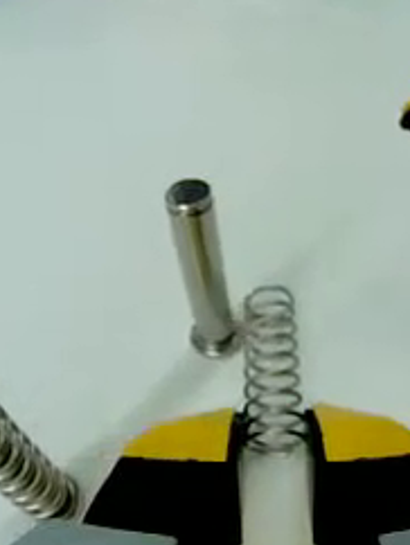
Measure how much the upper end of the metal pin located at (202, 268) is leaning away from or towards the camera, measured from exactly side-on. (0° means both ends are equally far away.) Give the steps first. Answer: Ends: upper (184, 180); lower (221, 356)
Axis, lower to upper (right, down, forward): [-0.14, -0.68, -0.72]
Result: 48 degrees towards the camera
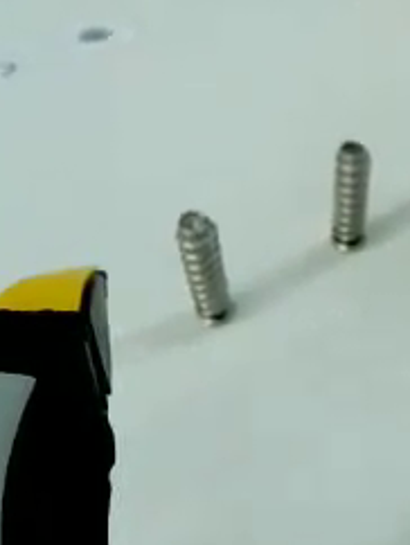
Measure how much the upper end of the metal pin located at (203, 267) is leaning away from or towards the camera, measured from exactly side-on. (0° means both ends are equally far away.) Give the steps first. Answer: Ends: upper (191, 211); lower (217, 323)
Axis, lower to upper (right, down, forward): [-0.13, -0.65, -0.75]
Result: 49 degrees towards the camera
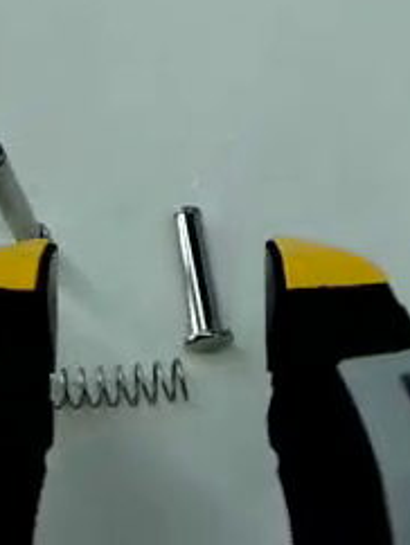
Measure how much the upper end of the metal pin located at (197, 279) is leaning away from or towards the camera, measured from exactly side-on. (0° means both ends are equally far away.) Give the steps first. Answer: Ends: upper (186, 206); lower (209, 351)
Axis, lower to upper (right, down, forward): [-0.15, -0.86, 0.49]
Result: 29 degrees away from the camera
